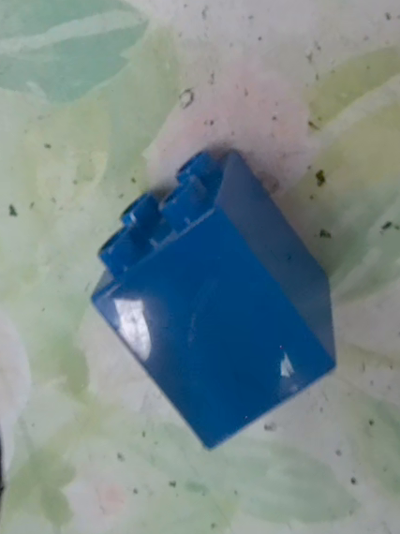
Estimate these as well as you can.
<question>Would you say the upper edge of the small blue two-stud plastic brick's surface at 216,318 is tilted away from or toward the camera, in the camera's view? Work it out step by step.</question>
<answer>Normal (right, down, forward): (-0.14, 0.47, -0.87)
Result: Toward the camera.</answer>
